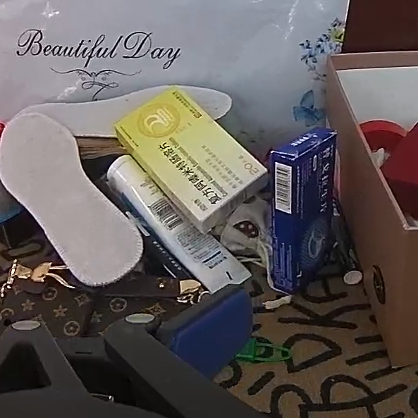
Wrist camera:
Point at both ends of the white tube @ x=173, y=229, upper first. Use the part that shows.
x=112, y=164 and x=238, y=291
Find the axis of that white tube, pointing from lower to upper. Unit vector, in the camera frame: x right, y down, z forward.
x=-0.71, y=-0.67, z=0.20
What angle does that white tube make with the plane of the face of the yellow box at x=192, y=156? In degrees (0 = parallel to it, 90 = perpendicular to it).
14 degrees
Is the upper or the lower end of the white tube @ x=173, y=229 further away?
The upper end
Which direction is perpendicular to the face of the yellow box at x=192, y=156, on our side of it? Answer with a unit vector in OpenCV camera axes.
x=-0.09, y=-0.50, z=-0.86
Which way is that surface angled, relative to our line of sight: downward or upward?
Upward
